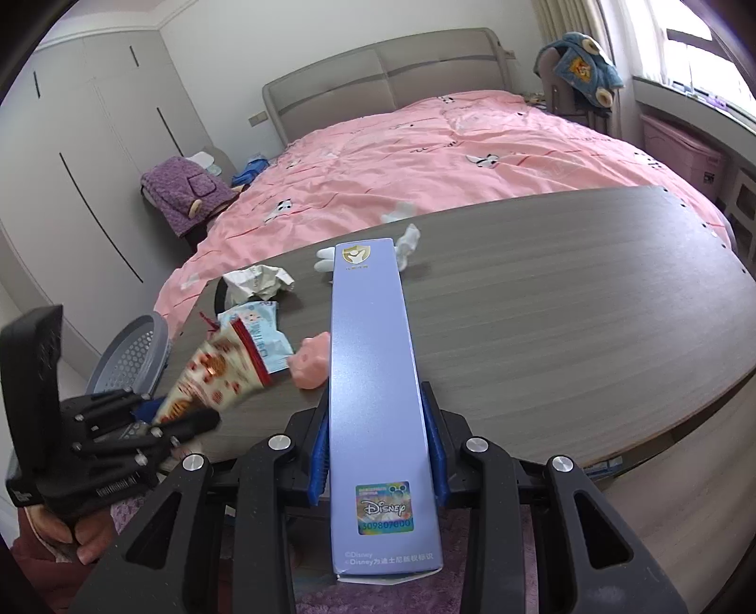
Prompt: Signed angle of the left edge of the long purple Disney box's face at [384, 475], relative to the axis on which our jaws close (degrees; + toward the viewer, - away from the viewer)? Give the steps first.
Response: Normal (right, down, forward): [-0.13, -0.70, -0.71]
Line between the fingertips: [1.00, 0.00, 0.00]
Result: -8

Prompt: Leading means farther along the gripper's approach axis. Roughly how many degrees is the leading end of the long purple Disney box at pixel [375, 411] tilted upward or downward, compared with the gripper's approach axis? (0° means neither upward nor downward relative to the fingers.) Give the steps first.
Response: Ends: upper [363, 239]; lower [390, 578]
Axis, lower to upper (right, down, forward): [-0.07, -0.72, 0.69]
Fingers: [0.00, -0.22, 0.97]
Result: 33° up.

